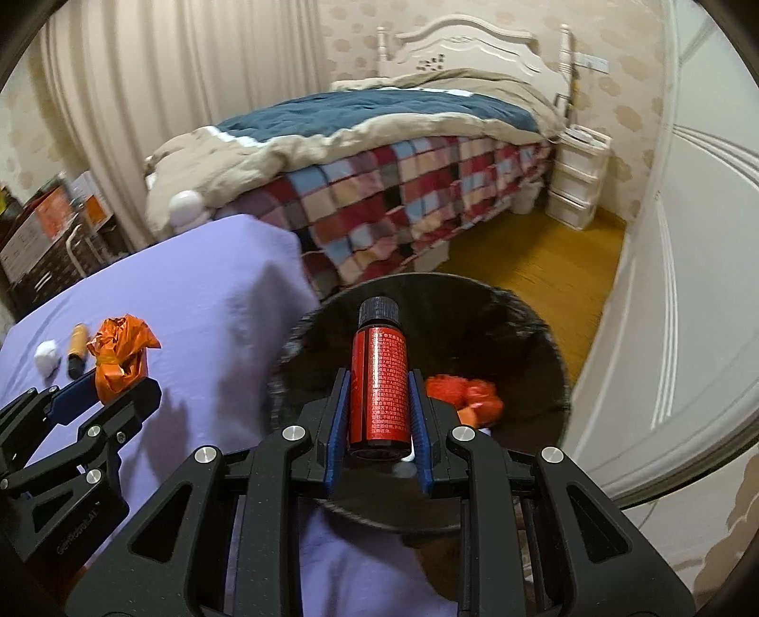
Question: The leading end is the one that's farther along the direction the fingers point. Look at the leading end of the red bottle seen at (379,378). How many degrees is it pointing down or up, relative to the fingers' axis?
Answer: 35° up

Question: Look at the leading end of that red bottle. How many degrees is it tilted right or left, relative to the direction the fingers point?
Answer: 1° right

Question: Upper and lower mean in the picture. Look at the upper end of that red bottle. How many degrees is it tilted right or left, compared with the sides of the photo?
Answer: 1° right

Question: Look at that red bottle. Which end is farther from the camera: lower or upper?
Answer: upper

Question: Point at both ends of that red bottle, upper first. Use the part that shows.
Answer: (380,296) and (378,460)

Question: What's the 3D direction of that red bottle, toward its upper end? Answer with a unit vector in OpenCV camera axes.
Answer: x=0.01, y=-0.77, z=0.64

